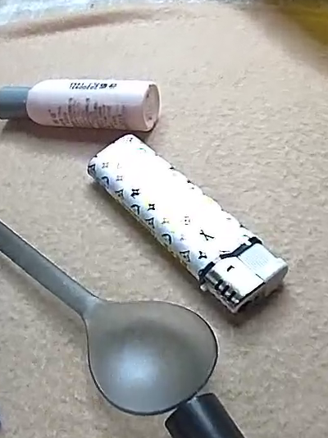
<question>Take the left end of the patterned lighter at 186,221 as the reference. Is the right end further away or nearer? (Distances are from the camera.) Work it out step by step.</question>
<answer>Ends: right 269,298; left 103,146
Axis, left to right (right, down, forward): x=0.62, y=0.58, z=-0.52
Result: nearer</answer>
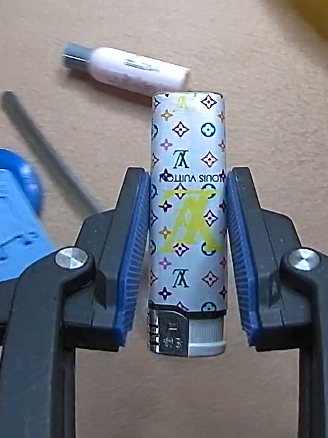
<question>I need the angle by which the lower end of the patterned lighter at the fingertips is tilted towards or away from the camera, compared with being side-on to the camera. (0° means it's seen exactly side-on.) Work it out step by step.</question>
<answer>Ends: lower 191,356; upper 185,90
Axis, upper to lower (right, down, forward): x=0.01, y=0.99, z=-0.11
Result: 6° towards</answer>
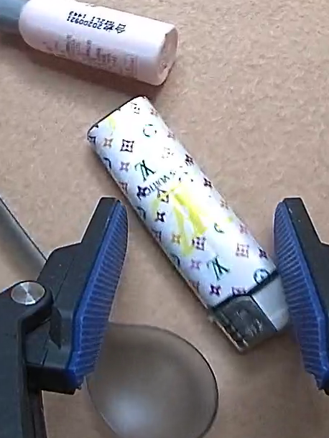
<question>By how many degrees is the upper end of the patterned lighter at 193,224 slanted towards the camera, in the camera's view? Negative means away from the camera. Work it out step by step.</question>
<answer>Ends: upper 117,109; lower 274,335
Axis, lower to upper (right, down, forward): x=-0.54, y=-0.83, z=0.15
Result: -7</answer>
